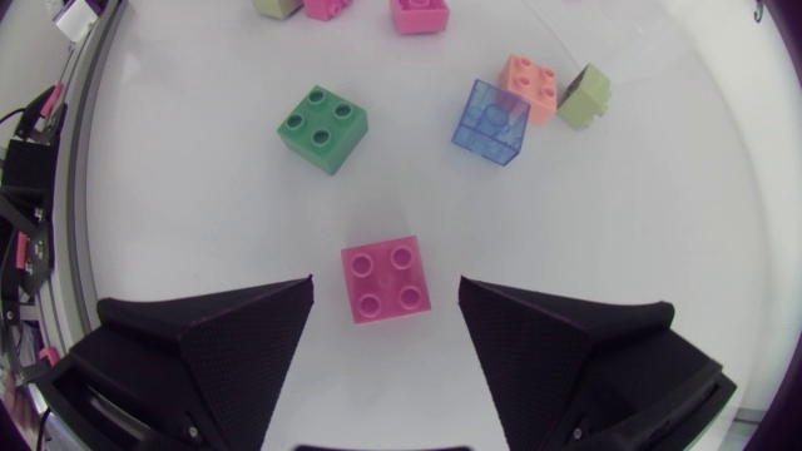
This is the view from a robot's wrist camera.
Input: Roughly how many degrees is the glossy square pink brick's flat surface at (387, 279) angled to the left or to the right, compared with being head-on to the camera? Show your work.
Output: Normal (right, down, forward): (0.06, -0.18, -0.98)
Result: 1 degree right
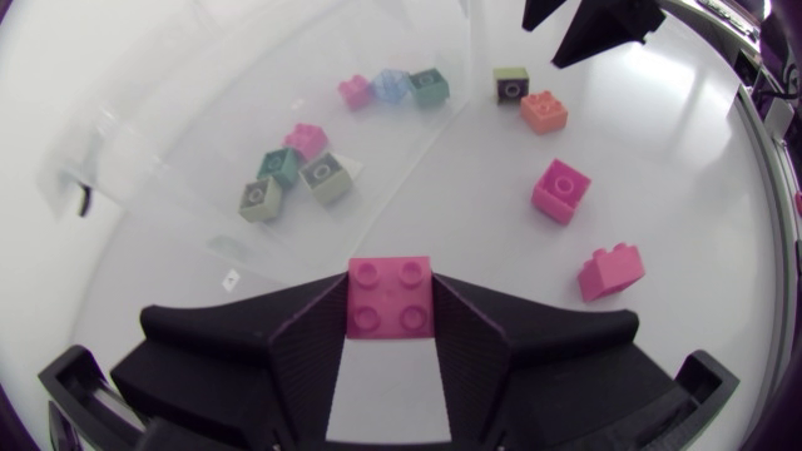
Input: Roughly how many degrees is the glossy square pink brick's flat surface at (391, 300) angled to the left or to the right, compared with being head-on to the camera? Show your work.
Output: Normal (right, down, forward): (-0.01, -0.30, -0.95)
Result: 2 degrees left
